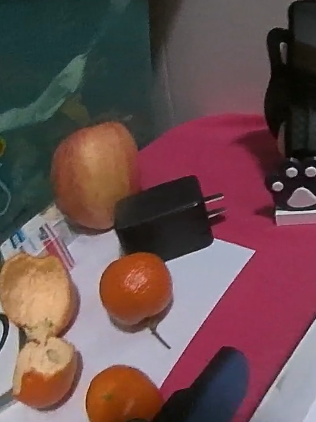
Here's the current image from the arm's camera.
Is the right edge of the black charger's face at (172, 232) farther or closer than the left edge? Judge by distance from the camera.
Farther
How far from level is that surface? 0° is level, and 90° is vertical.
89 deg
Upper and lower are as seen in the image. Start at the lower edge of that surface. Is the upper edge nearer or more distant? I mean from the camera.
Nearer
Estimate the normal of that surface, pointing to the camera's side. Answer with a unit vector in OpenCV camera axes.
(0.10, 0.49, -0.87)
